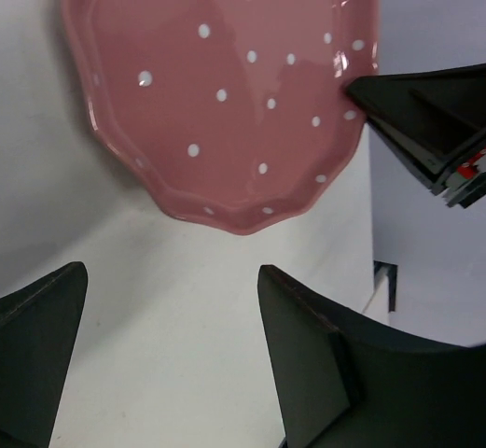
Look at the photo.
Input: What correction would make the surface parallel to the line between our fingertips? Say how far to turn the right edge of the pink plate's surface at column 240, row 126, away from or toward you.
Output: turn it toward me by 27°
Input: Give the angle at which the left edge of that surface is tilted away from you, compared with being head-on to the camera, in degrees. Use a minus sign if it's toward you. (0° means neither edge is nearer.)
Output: -35
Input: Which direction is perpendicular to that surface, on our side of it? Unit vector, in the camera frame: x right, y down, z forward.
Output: x=0.58, y=0.17, z=-0.80
